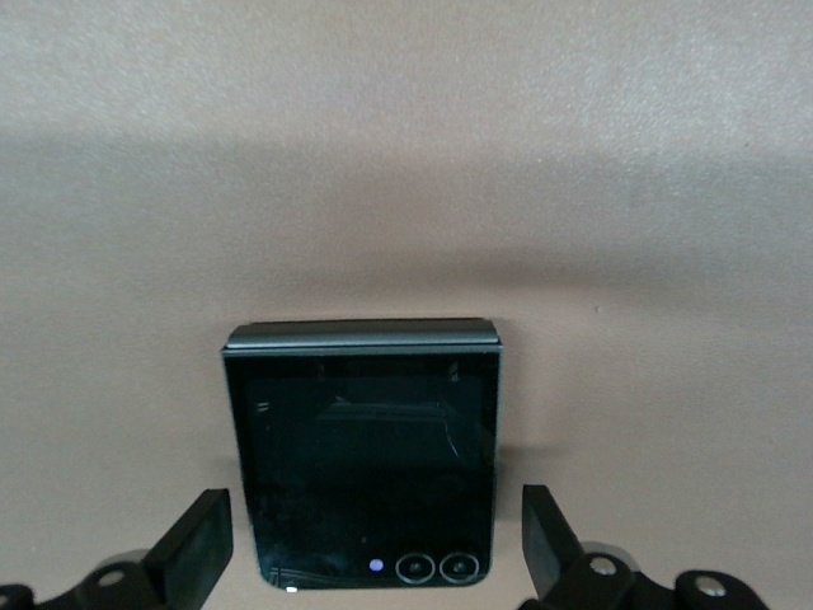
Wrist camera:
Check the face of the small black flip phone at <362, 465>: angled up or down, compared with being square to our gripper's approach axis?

down

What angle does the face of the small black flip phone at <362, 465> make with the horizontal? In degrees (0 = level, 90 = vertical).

1 deg

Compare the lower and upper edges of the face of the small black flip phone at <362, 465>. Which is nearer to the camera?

the upper edge

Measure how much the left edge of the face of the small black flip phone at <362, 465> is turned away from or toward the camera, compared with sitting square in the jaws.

toward the camera by 1 deg

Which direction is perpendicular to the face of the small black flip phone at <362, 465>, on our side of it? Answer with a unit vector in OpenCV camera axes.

x=0.01, y=0.28, z=-0.96

